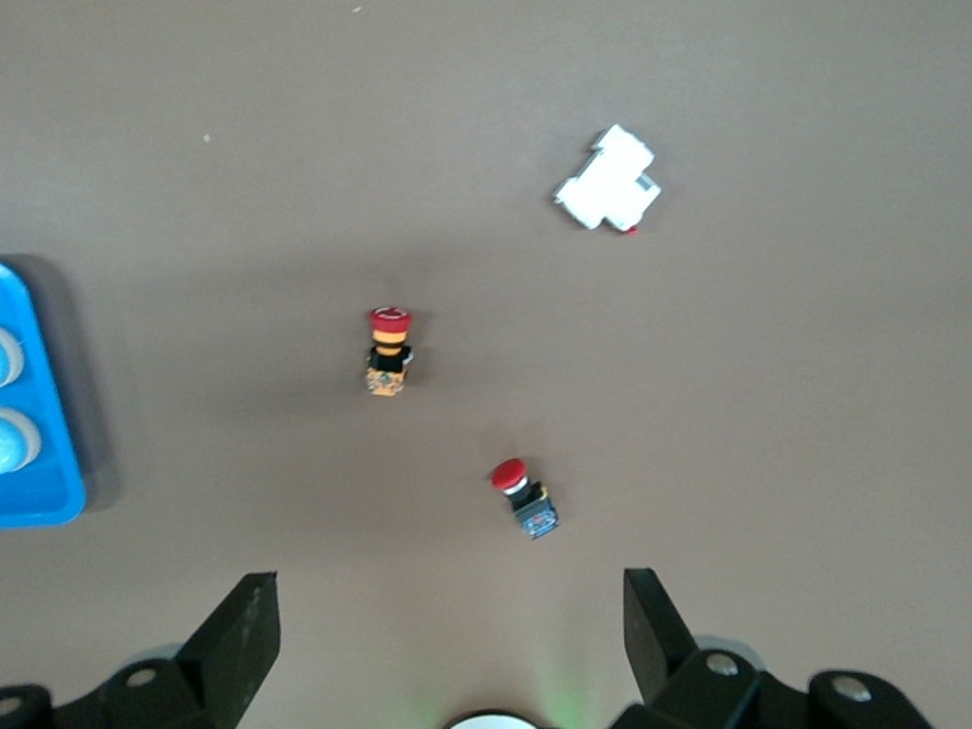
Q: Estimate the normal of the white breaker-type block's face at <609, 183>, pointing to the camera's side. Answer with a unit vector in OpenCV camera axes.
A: x=0.00, y=0.29, z=-0.96
